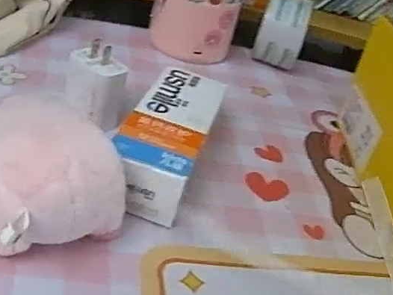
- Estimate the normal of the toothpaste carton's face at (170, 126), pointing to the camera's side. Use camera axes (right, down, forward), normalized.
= [0.25, -0.82, -0.52]
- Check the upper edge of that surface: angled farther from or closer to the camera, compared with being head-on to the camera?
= Farther from the camera
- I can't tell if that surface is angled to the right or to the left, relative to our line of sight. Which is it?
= To the right
